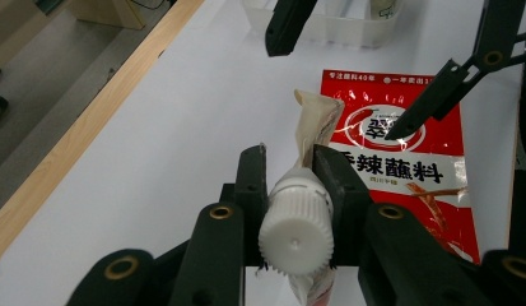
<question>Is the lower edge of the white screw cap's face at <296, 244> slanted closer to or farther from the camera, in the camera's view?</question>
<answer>farther</answer>
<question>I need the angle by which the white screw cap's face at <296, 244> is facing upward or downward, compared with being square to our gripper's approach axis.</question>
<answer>7 deg up</answer>
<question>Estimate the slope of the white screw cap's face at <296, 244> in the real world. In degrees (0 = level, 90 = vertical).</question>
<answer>39 deg</answer>
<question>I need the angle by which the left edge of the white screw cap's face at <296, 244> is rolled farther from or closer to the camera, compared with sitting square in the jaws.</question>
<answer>6 deg farther</answer>
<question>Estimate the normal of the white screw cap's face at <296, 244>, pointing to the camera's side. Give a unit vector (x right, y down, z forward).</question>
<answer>x=-0.10, y=0.18, z=-0.98</answer>
